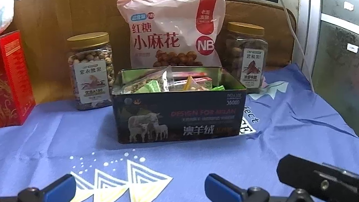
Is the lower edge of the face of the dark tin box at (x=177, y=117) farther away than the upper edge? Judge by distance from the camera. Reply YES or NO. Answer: YES
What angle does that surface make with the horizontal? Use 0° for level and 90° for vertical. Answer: 86°
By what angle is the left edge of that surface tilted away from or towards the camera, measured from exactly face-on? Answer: 10° towards
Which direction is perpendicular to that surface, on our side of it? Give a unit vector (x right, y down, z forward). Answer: [0.16, 0.42, -0.89]
